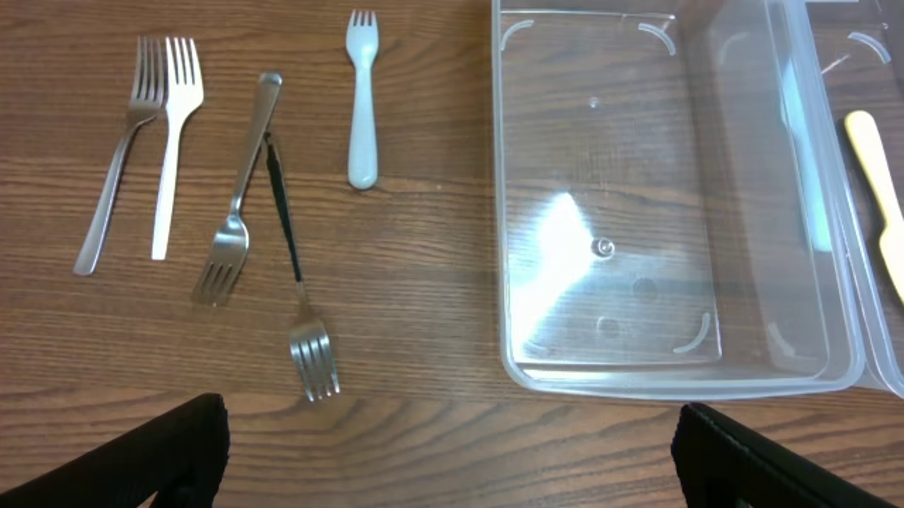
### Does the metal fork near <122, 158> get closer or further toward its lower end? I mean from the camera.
closer

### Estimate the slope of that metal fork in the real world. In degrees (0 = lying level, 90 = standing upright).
0 degrees

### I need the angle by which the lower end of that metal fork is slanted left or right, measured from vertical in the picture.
20 degrees left

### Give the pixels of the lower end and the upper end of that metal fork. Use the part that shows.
<80, 274> and <163, 43>

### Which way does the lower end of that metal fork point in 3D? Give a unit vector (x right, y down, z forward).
(-0.16, 0.96, -0.24)

